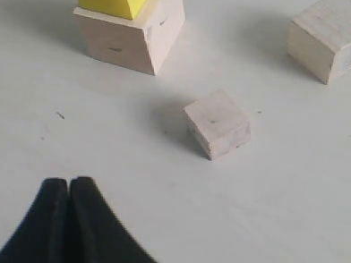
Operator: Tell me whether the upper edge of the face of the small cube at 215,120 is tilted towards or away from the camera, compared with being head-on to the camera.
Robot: Away
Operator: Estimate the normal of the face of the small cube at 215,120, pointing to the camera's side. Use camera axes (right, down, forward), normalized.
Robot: (-0.12, -0.45, -0.89)
